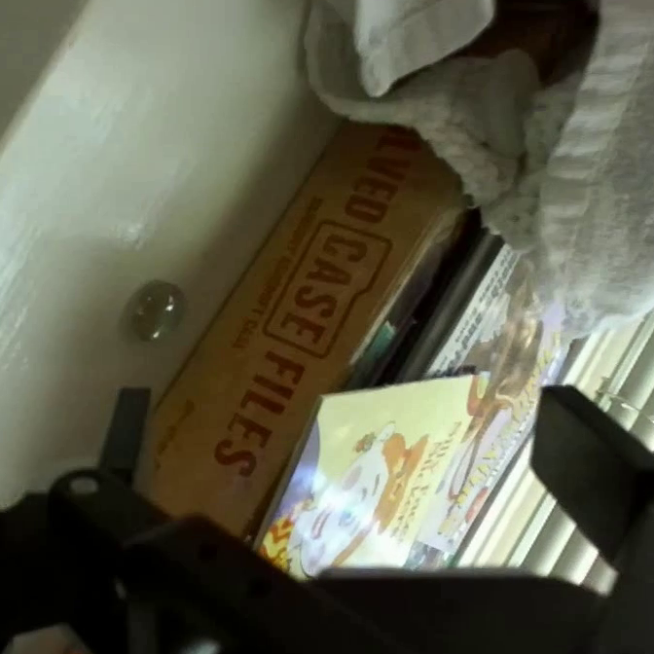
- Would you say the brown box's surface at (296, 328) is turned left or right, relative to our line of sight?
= Left.
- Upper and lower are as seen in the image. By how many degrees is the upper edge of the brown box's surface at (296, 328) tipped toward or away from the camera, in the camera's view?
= 20 degrees away from the camera.
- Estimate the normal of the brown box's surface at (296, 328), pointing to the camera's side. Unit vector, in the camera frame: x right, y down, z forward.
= x=-0.23, y=-0.33, z=-0.92
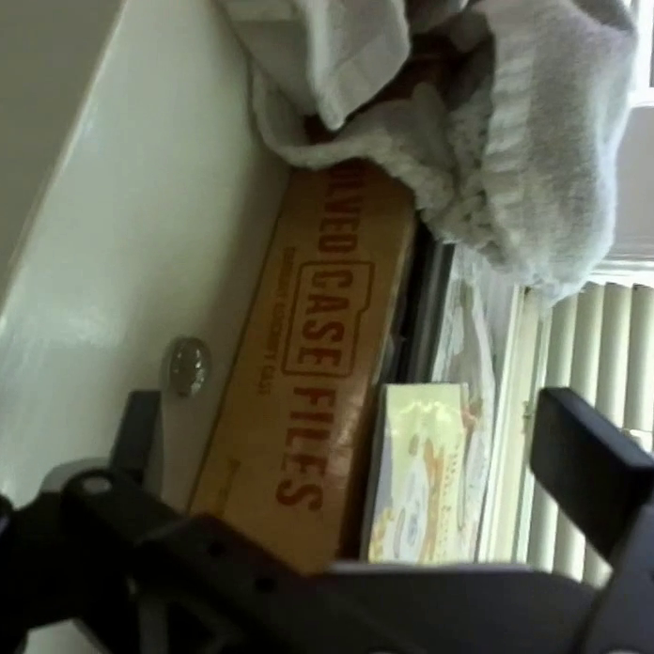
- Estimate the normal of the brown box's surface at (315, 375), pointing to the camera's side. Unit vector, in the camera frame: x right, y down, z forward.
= x=-0.18, y=-0.45, z=-0.87
